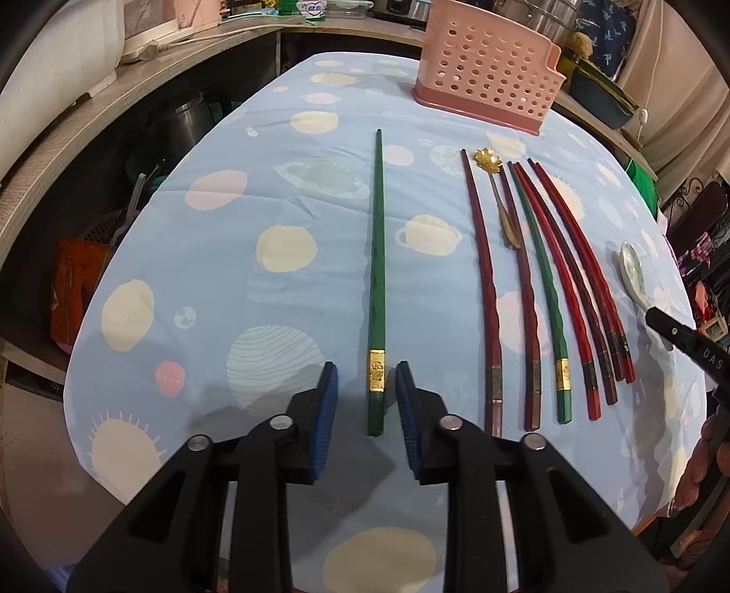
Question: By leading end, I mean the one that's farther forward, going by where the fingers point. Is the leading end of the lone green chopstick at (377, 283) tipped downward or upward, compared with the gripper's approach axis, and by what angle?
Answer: 46 deg upward.

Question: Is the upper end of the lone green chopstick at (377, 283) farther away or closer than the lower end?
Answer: Farther away.

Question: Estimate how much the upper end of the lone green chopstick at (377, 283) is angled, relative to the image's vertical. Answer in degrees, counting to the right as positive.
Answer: 1

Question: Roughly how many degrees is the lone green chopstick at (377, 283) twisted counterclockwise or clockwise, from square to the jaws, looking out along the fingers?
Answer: 3 deg clockwise.

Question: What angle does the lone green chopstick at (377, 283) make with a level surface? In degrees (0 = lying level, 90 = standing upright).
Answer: 1 deg.

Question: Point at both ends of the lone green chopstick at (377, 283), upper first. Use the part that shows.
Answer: (378, 129) and (375, 436)

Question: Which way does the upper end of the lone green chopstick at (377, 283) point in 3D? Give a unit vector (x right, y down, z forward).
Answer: (0.03, -0.88, 0.48)

